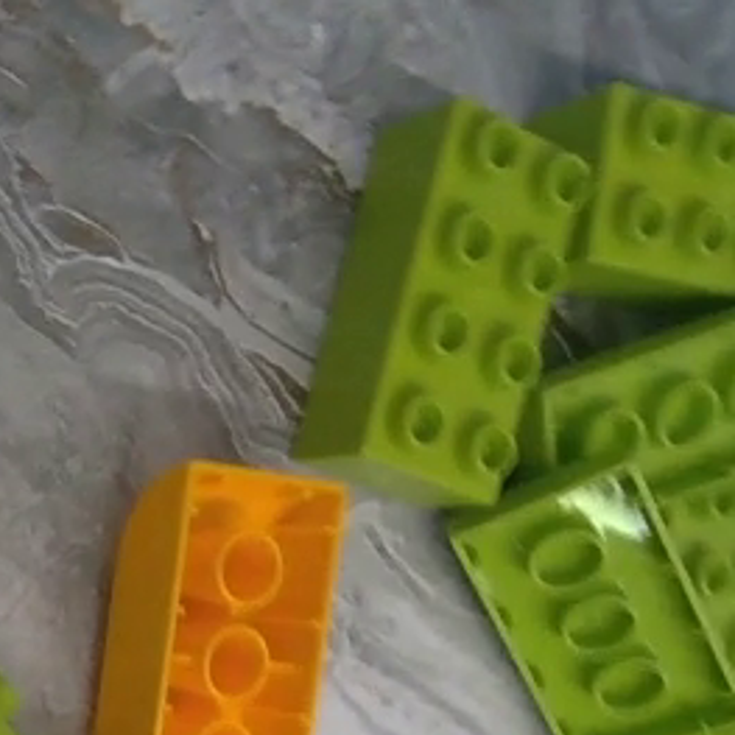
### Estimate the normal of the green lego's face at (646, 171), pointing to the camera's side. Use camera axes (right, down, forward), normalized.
x=0.66, y=-0.10, z=-0.75

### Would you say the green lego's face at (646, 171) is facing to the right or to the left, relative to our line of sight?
right

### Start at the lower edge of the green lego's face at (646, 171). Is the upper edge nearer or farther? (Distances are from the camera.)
farther

